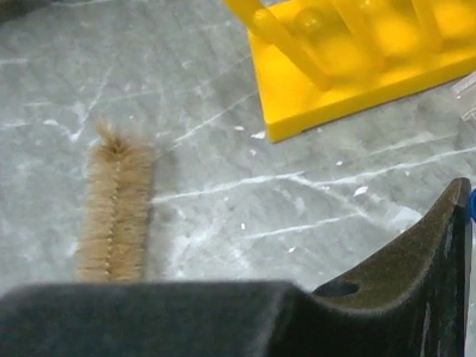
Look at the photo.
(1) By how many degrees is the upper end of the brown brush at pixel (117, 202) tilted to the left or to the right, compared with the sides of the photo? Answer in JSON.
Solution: {"direction": "right", "degrees": 7}
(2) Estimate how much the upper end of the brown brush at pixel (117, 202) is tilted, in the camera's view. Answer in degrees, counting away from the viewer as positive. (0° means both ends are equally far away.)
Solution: 9
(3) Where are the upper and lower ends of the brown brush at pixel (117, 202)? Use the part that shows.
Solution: (126, 124) and (107, 283)
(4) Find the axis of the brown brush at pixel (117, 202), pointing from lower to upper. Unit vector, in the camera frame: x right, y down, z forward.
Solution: x=0.04, y=-0.98, z=0.20
